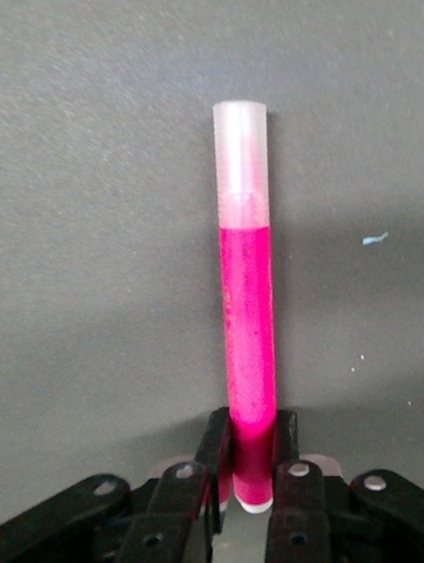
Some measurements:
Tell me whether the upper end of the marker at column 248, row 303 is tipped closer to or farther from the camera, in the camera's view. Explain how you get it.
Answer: Ends: upper column 237, row 101; lower column 258, row 512
Axis, lower to upper (right, down, forward): x=-0.06, y=-0.98, z=-0.18
Result: closer to the camera
